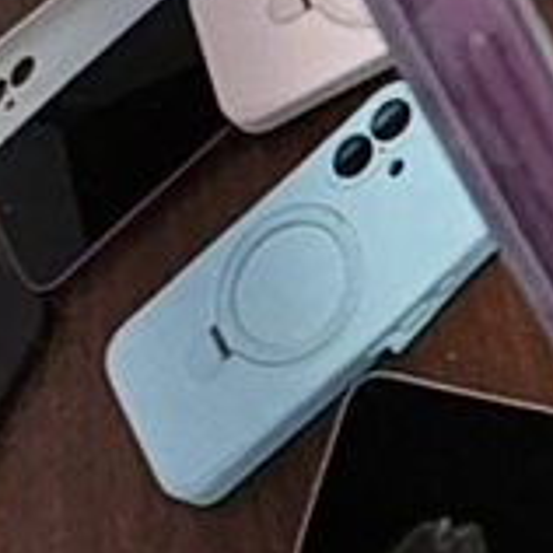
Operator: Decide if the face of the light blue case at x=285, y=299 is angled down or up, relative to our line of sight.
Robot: up
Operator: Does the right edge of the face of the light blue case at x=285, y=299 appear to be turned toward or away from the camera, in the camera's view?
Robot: toward
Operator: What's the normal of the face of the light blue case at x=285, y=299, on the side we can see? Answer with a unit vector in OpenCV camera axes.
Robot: (-0.54, -0.39, -0.74)
